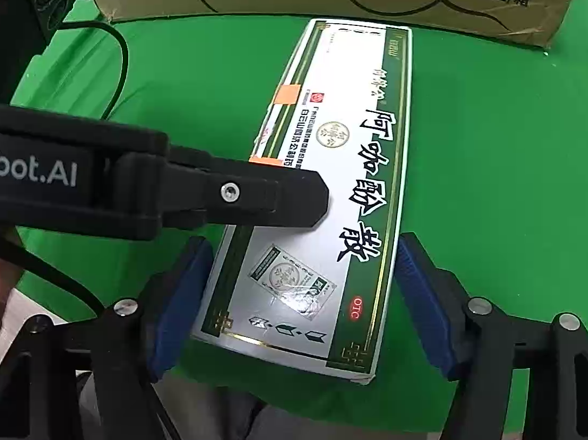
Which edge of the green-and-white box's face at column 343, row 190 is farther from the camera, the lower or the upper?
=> The upper edge
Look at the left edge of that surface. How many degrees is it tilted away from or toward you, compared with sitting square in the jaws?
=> 4 deg away from me
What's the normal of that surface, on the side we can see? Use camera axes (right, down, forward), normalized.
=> [-0.09, -0.39, -0.92]
